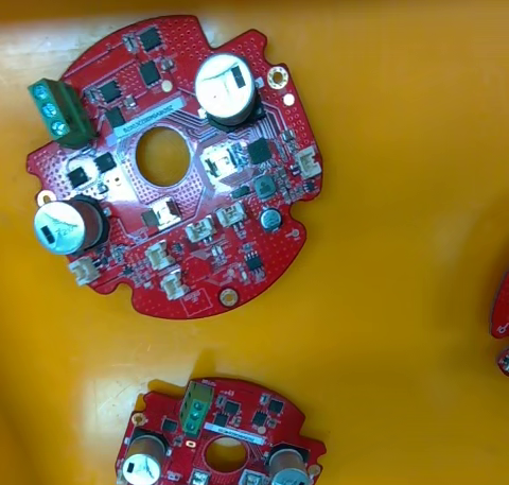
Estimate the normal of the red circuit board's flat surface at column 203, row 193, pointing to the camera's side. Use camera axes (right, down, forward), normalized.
x=-0.05, y=0.10, z=-0.99
